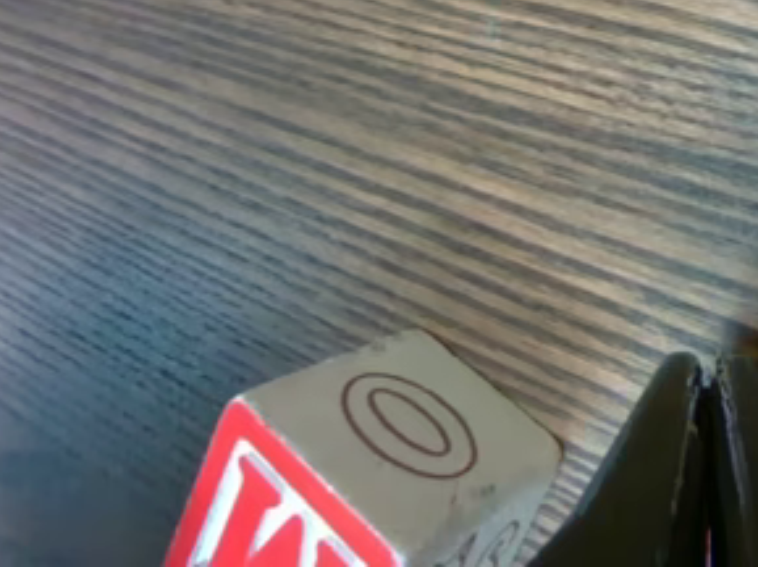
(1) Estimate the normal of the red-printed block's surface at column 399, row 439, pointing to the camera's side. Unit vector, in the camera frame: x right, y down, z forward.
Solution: [0.33, -0.79, -0.52]
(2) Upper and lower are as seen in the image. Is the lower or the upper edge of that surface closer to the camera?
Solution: The lower edge.
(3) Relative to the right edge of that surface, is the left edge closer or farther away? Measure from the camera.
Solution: Closer.
